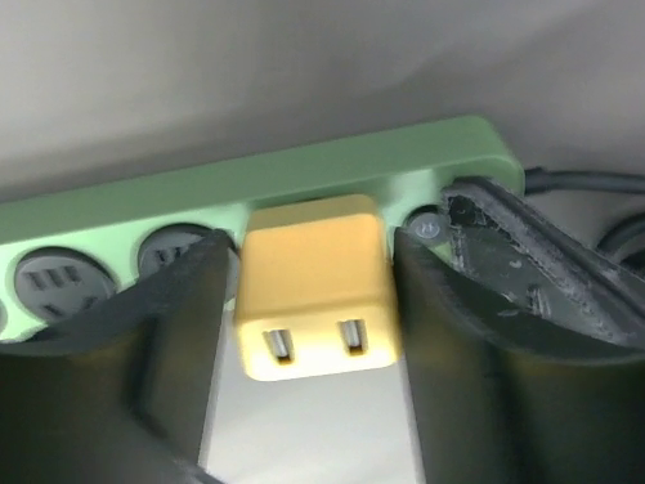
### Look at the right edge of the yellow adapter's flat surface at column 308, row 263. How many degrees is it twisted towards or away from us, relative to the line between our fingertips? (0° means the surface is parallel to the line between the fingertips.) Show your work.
Normal (right, down, forward): x=-0.13, y=-0.70, z=-0.71
Line between the fingertips: x=1.00, y=0.00, z=0.01
Result: Towards by 8°.

